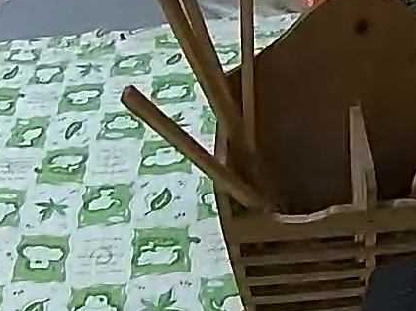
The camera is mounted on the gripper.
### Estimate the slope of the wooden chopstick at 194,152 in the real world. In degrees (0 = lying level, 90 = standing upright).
61°

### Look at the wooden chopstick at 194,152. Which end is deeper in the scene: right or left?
the right end

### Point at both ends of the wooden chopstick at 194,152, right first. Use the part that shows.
267,211 and 123,89

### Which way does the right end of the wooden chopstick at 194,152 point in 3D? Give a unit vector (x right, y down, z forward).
[0.58, 0.48, 0.66]

